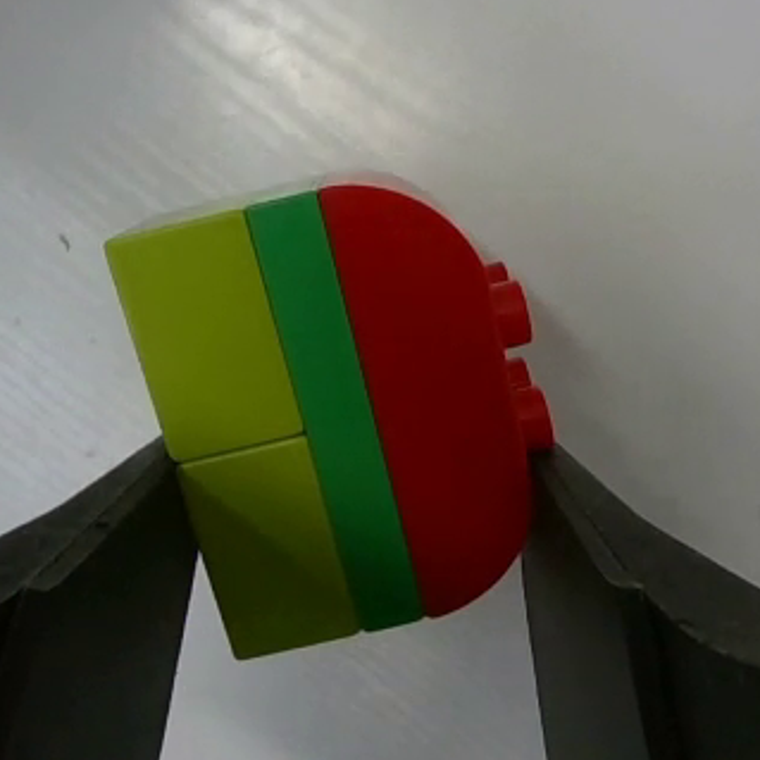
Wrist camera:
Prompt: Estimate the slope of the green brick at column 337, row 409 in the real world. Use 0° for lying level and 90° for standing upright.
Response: 4 degrees.

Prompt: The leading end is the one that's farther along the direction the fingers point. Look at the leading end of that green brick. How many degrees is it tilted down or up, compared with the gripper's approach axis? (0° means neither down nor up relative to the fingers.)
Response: 52 degrees up.

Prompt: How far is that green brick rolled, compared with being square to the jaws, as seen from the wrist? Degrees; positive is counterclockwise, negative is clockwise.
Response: 18

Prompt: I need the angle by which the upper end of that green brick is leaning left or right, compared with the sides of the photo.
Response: 16 degrees left.

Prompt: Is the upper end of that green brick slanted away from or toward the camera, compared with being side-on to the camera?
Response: Toward the camera.

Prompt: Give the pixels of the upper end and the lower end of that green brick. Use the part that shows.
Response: column 279, row 199 and column 397, row 625

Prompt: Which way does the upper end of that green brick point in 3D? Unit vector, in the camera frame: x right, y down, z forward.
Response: [-0.25, -0.94, -0.24]

